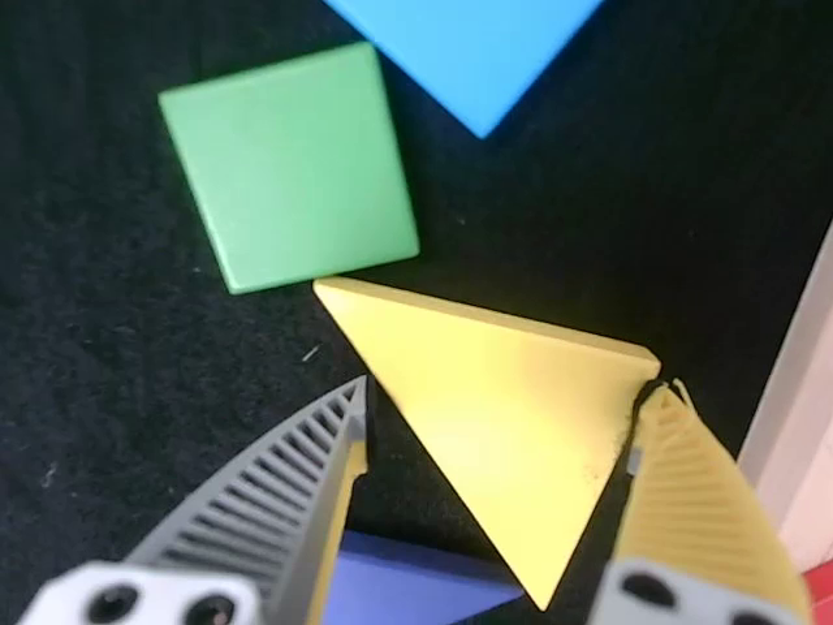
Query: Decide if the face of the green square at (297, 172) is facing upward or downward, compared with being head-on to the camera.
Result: Down
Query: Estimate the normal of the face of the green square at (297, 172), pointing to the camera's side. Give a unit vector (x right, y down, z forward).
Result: [-0.01, 0.39, -0.92]
